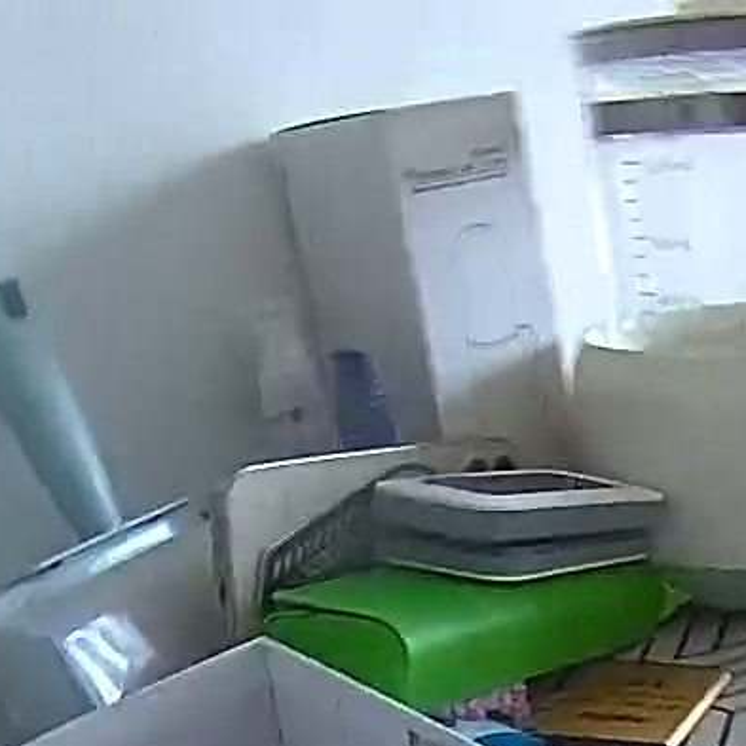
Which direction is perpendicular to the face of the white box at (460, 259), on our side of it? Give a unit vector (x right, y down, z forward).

x=0.57, y=-0.03, z=-0.82

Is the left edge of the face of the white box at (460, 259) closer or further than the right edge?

Closer

